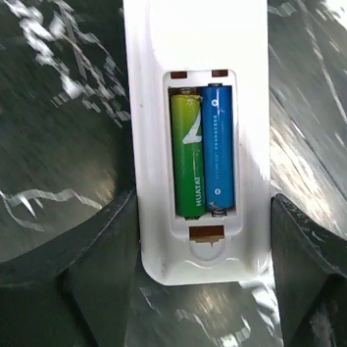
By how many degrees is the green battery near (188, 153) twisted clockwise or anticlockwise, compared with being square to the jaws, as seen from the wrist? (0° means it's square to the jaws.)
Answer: 4° anticlockwise
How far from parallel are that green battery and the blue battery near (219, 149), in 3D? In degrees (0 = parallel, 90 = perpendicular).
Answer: 1°
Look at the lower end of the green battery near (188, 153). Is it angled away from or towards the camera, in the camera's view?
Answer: away
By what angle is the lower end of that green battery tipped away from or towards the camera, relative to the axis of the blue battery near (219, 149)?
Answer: 0°
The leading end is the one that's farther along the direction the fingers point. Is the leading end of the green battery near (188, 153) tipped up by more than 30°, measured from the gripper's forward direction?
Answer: yes
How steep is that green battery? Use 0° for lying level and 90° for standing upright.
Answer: 0°
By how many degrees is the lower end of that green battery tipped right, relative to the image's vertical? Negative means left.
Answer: 3
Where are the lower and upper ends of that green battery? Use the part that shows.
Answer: (191, 217) and (185, 88)
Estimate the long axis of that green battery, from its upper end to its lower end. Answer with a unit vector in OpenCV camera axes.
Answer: [0.05, 0.98, 0.21]
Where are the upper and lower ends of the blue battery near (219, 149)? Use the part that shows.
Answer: (216, 85) and (221, 214)
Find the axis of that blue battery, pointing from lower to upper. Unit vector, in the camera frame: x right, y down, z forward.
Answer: [-0.06, -0.98, -0.20]
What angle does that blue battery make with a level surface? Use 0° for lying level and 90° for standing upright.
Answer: 0°
